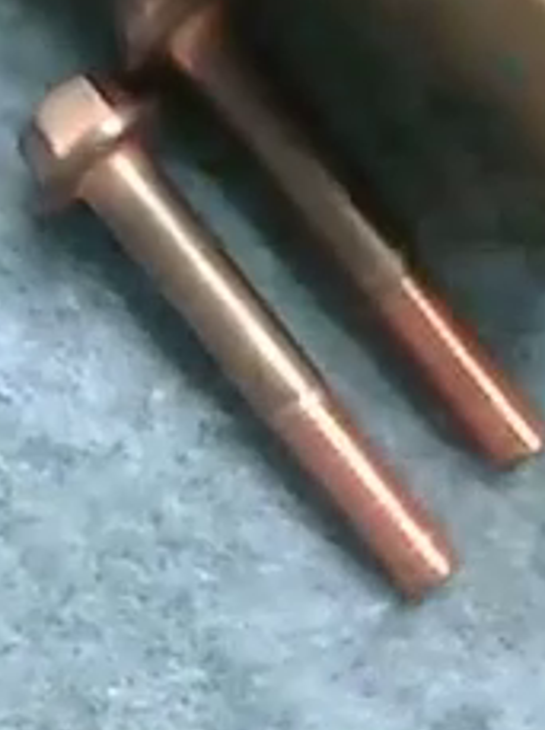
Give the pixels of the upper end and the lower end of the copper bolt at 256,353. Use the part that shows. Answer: 49,93 and 441,583
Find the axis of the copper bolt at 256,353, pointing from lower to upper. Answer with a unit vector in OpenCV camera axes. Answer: x=-0.63, y=-0.78, z=0.05
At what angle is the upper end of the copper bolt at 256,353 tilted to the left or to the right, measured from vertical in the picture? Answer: 39 degrees left
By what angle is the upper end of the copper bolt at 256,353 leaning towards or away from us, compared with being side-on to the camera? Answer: 4 degrees away
